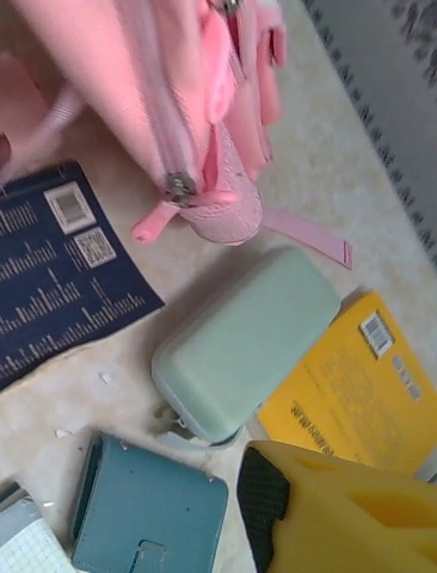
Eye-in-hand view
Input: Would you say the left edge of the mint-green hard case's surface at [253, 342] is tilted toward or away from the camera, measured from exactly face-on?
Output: Toward the camera
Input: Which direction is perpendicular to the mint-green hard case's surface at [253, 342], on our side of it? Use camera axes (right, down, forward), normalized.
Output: (0.60, -0.28, -0.75)
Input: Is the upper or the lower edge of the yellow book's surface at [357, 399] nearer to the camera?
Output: The lower edge
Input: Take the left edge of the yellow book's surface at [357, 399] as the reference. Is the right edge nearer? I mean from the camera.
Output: No
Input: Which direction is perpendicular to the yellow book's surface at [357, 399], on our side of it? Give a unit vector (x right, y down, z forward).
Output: (0.64, -0.29, -0.71)
